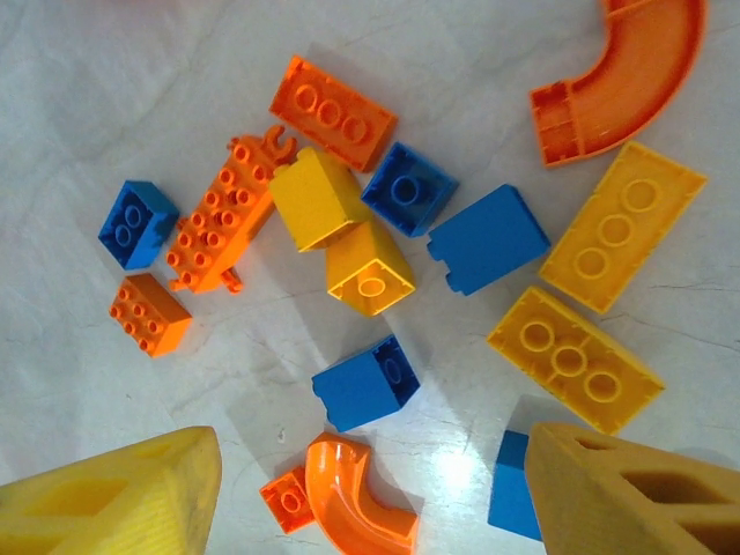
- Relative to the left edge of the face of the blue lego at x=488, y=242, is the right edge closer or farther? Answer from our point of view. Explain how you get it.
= Normal (right, down, forward): [-0.39, 0.15, -0.91]
Result: Closer.
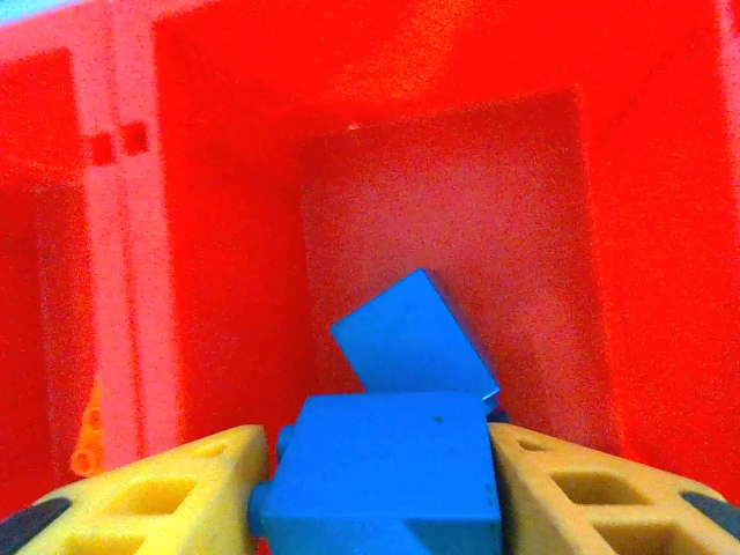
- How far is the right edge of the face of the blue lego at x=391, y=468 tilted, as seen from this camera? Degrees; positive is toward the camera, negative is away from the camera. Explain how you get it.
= Normal (right, down, forward): [-0.12, -0.90, -0.41]
Result: 7
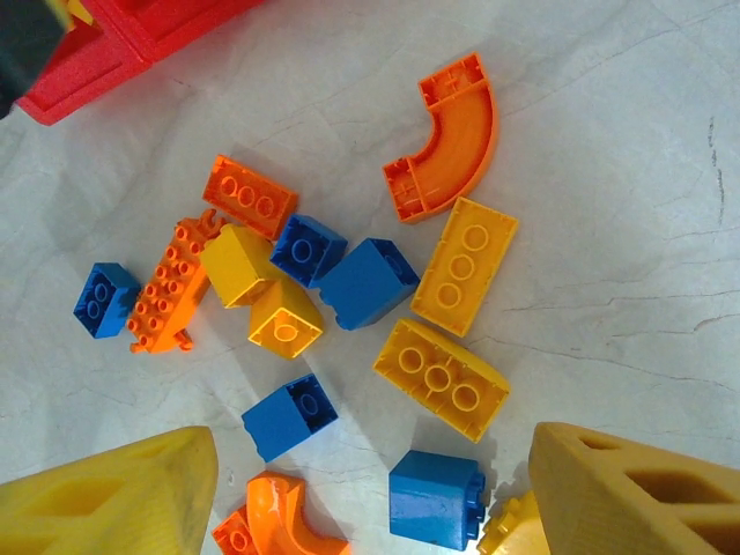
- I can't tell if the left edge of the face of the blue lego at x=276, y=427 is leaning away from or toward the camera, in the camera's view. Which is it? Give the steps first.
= Normal (right, down, forward): [-0.41, 0.02, -0.91]
Result: Away.
